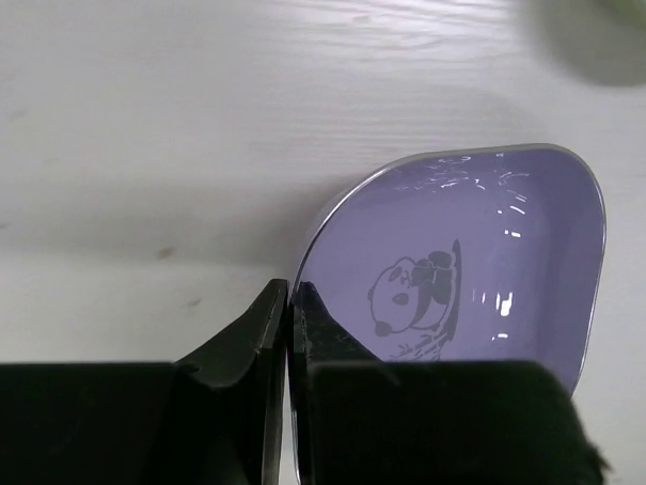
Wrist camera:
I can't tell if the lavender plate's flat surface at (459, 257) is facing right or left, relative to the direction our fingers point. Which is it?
Right
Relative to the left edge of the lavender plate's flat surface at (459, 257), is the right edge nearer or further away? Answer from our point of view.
Further away
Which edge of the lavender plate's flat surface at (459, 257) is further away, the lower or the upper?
Lower
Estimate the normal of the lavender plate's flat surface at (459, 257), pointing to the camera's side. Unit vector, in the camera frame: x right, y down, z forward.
(0.17, 0.27, -0.95)
